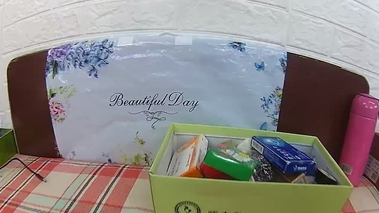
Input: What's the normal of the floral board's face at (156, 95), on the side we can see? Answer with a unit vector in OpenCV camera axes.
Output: [-0.07, 0.25, -0.96]
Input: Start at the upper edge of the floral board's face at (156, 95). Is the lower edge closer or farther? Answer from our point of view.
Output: farther
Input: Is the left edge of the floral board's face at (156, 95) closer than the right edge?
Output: nope
